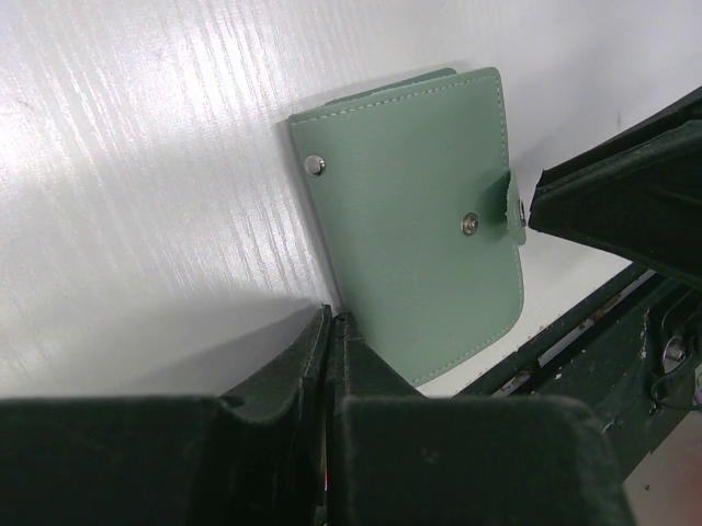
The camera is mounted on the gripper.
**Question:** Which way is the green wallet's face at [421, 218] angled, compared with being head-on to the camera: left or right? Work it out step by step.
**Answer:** Normal (right, down, forward): (0.48, 0.18, -0.86)
Result: Right.

